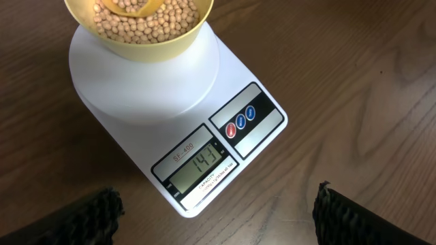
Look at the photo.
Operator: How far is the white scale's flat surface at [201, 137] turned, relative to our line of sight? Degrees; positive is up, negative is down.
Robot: 7
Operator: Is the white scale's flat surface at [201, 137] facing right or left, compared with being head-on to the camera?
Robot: right
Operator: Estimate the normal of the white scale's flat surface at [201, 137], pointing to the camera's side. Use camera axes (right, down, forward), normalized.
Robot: x=0.23, y=-0.18, z=-0.96
